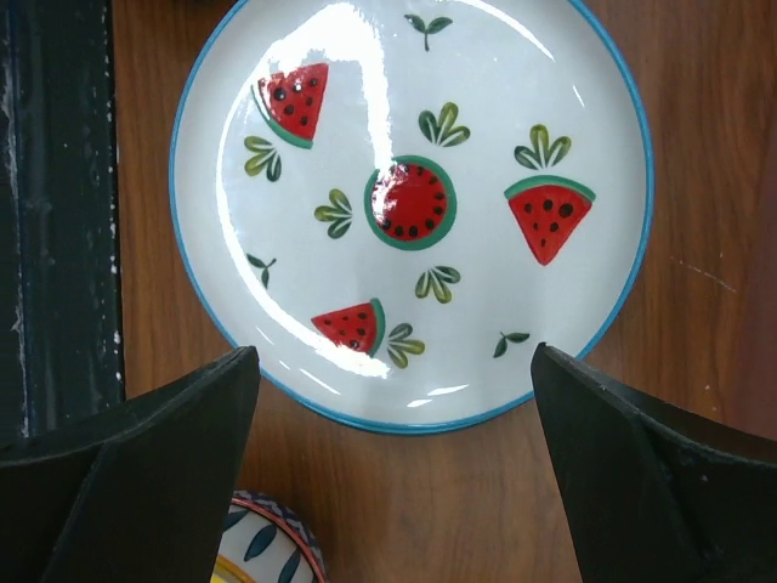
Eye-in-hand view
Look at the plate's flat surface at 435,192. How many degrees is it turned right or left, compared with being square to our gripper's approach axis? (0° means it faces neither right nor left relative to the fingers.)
12° left
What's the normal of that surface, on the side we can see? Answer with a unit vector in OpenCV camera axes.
x=-0.21, y=0.33, z=-0.92
